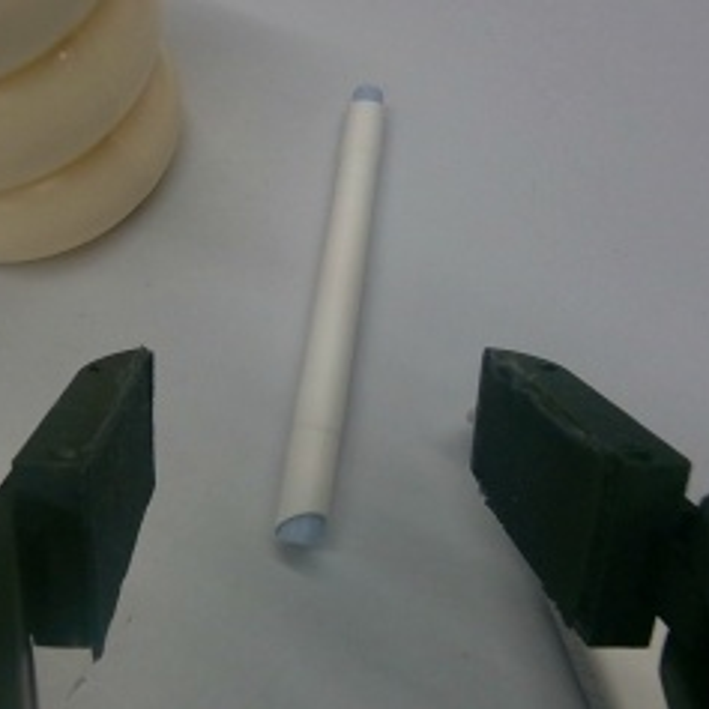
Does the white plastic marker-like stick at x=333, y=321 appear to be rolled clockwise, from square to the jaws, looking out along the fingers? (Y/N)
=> Y
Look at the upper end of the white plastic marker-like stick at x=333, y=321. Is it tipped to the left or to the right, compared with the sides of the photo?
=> to the right
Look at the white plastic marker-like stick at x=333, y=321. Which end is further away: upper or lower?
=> the upper end
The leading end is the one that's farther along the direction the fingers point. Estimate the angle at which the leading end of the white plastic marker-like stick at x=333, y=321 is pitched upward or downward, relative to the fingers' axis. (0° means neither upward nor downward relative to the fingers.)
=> 50 degrees upward
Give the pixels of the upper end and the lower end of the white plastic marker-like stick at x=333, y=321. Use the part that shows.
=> x=371, y=85 and x=297, y=545
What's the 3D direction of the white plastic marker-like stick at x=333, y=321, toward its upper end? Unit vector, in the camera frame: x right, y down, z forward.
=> [0.13, -0.90, 0.42]
